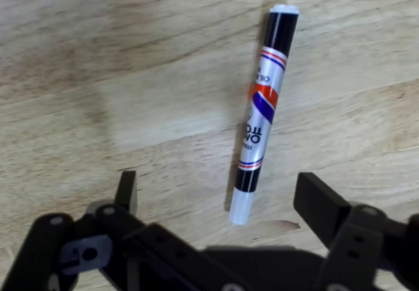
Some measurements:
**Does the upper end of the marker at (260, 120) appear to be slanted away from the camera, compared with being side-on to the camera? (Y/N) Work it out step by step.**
Ends: upper (285, 4); lower (237, 224)
Axis, lower to upper (right, down, forward): (0.14, -0.92, -0.35)
Result: N

